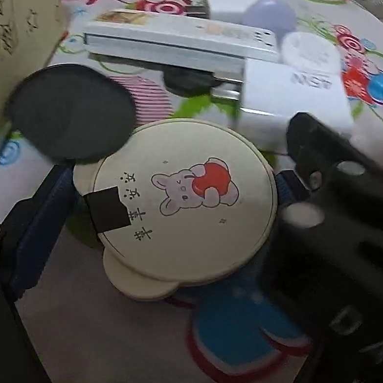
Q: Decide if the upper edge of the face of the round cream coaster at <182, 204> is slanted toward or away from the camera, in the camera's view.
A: Away from the camera.
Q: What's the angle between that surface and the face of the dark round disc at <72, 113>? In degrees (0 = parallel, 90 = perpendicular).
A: 5°.
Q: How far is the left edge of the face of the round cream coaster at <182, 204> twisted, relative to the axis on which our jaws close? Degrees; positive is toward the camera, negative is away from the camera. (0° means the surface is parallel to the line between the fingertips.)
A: 0
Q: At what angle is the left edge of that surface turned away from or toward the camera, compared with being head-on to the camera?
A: 3° toward the camera.
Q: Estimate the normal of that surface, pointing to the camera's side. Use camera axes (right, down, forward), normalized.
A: (0.08, -0.39, -0.92)
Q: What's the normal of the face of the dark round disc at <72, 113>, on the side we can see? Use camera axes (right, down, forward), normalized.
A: (0.05, -0.47, -0.88)
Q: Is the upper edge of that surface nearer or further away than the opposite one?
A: Further away.
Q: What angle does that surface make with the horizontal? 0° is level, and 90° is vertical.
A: 1°.
